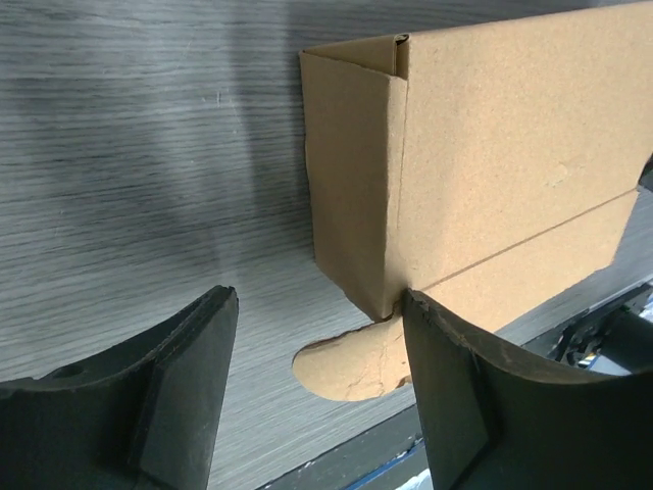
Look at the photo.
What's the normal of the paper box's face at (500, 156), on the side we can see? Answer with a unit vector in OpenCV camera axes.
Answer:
(0.53, 0.42, -0.74)
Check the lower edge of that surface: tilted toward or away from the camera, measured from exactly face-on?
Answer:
Away from the camera.
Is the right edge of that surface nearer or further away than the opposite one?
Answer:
Further away.
